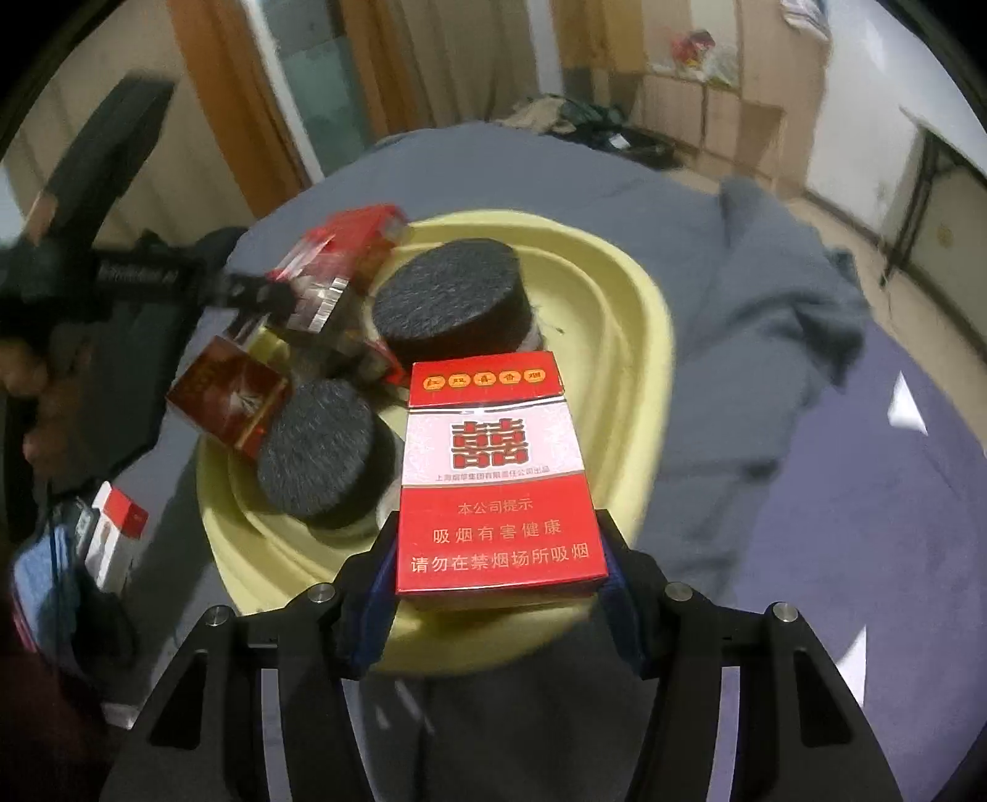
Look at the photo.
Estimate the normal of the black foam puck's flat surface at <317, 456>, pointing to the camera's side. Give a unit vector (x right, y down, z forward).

x=-0.26, y=-0.53, z=-0.81

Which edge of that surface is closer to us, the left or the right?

the right edge

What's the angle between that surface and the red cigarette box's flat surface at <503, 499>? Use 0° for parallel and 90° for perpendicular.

15 degrees

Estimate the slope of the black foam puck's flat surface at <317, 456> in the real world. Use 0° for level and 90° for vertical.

5 degrees

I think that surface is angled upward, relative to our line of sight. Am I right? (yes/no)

yes

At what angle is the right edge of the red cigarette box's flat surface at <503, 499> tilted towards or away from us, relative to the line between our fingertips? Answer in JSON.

{"direction": "towards", "degrees": 6}

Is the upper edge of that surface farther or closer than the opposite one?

farther

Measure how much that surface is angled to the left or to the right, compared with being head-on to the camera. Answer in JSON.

{"direction": "left", "degrees": 5}

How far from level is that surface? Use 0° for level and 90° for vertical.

13 degrees

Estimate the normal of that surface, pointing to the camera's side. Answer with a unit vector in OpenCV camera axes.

x=-0.10, y=-0.70, z=-0.70

